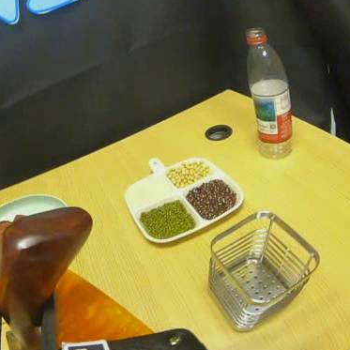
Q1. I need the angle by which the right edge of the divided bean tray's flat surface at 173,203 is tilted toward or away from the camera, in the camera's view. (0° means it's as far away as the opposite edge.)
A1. 16° toward the camera.

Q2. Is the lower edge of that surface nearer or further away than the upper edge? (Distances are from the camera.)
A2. Nearer.

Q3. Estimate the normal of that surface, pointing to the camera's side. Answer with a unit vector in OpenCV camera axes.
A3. x=-0.22, y=-0.72, z=-0.66

